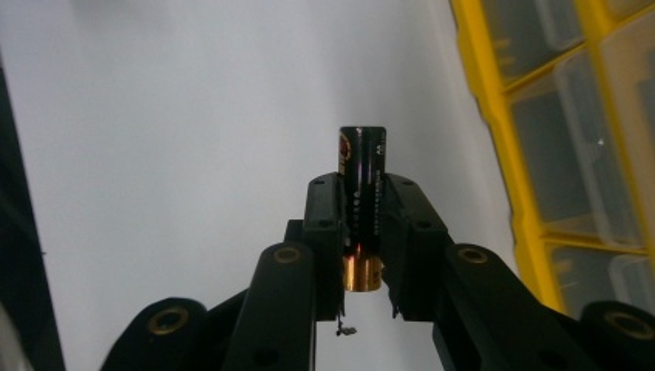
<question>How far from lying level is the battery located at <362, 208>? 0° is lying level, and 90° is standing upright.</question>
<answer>7 deg</answer>
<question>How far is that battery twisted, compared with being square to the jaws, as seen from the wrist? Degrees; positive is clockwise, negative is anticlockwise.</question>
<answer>-2</answer>
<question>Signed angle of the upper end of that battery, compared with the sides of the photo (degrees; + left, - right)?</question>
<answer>1</answer>
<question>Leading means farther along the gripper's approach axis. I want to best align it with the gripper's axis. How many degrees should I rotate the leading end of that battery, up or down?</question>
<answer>Turn it down by 75 deg</answer>
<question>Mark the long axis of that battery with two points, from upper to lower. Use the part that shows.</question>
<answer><360, 126> and <364, 291></answer>
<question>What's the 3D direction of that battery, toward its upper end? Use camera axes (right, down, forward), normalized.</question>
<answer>x=-0.03, y=-1.00, z=-0.05</answer>
